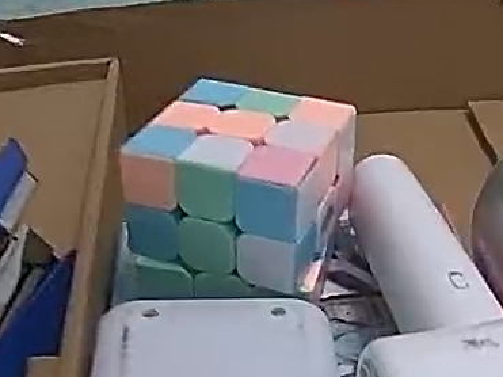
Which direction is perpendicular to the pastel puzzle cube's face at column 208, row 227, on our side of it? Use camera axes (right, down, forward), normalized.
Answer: (-0.35, 0.40, -0.85)
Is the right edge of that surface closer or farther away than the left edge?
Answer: Closer.
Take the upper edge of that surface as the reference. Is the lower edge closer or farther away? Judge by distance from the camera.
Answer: Farther away.
